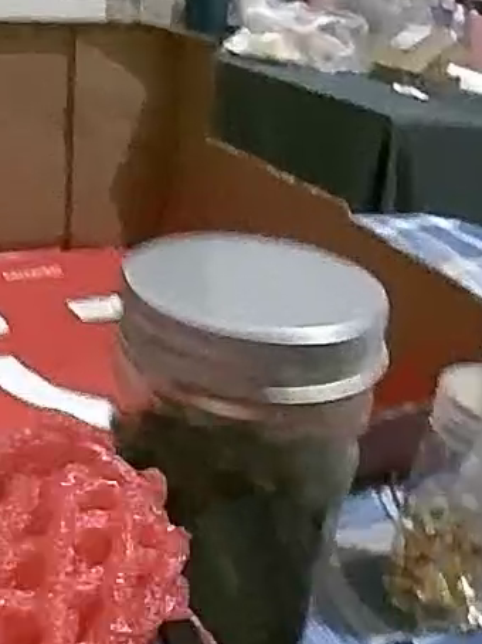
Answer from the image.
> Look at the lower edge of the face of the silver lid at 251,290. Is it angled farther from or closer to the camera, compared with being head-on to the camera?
closer to the camera
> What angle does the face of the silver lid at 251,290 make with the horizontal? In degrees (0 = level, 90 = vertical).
3°
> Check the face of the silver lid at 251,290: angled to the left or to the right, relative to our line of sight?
to the right
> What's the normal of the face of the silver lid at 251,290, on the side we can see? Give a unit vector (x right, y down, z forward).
x=0.11, y=-0.91, z=-0.41
